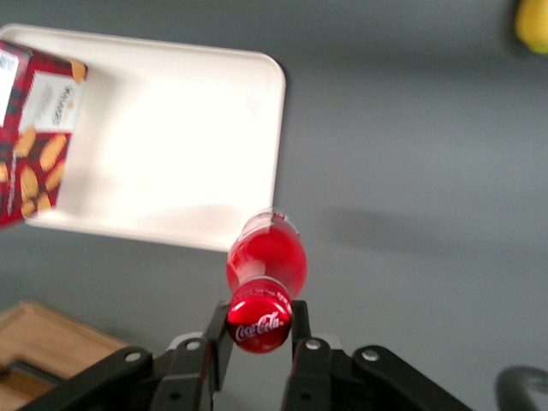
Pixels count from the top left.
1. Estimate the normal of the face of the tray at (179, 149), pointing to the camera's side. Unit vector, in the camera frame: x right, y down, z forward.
x=-0.07, y=0.24, z=-0.97
